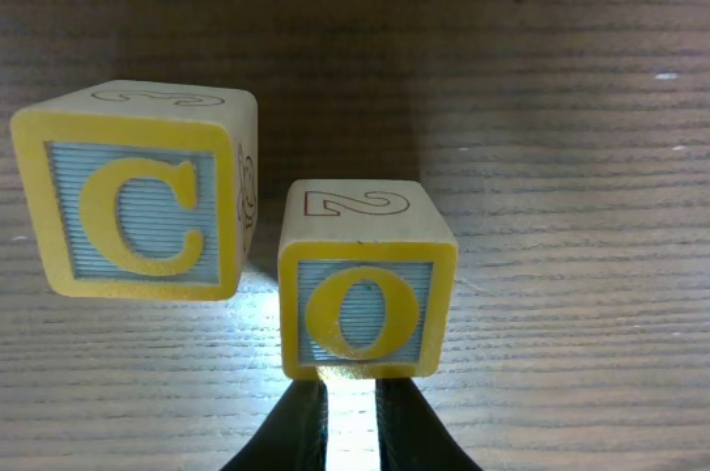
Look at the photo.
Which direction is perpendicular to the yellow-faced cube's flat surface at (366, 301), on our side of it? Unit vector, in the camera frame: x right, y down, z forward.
(0.06, 0.39, -0.92)
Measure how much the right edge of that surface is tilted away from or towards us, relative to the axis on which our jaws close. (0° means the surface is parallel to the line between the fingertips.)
3 deg away
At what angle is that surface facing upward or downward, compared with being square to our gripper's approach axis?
3 deg up
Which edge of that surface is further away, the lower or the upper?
lower
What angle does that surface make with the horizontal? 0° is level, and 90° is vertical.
4 deg
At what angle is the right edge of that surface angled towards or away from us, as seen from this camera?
6 deg away
